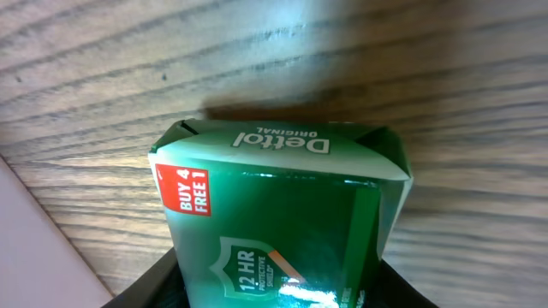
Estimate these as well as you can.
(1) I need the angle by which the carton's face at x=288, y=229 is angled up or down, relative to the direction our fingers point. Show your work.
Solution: Normal (right, down, forward): x=-0.15, y=0.43, z=-0.89
Fingers: x=0.00, y=-0.42, z=0.91
Result: 1 deg down
